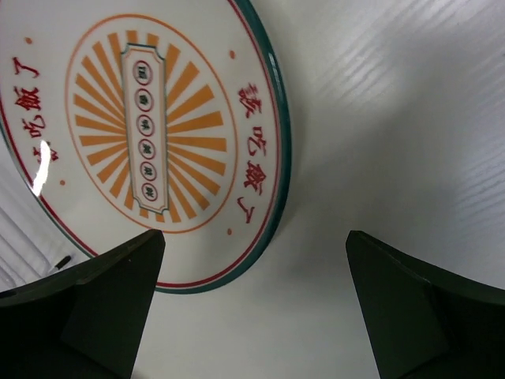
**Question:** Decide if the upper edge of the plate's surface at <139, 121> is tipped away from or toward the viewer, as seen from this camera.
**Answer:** toward

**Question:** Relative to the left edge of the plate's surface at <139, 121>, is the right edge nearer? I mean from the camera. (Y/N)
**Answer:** Y

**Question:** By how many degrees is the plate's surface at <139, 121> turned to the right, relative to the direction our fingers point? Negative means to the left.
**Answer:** -27

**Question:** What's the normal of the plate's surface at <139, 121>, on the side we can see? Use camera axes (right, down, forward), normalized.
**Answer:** (-0.42, 0.34, -0.84)

